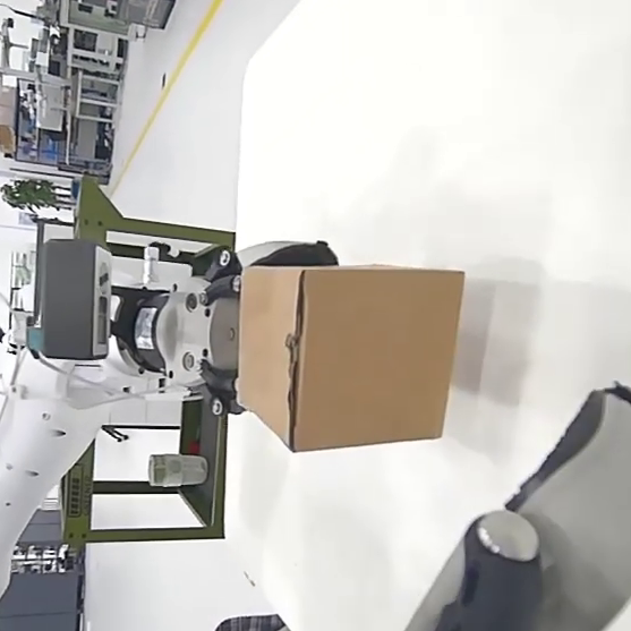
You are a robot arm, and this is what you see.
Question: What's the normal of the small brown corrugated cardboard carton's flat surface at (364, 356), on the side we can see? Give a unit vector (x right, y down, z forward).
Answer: x=0.31, y=0.09, z=-0.95

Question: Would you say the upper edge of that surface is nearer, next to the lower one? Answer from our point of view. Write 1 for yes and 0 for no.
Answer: 1

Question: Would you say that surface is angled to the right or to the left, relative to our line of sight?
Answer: To the right.

